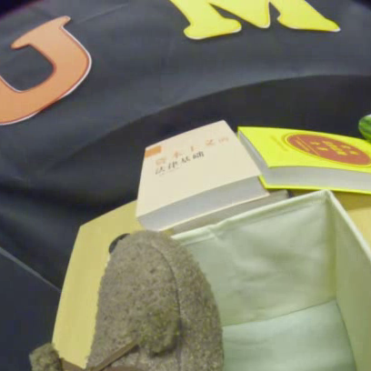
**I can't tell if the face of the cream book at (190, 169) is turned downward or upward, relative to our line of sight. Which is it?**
upward

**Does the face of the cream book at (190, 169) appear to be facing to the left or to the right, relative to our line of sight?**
to the left

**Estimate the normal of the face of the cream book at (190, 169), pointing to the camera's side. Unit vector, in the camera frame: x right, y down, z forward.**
[-0.42, -0.78, -0.47]

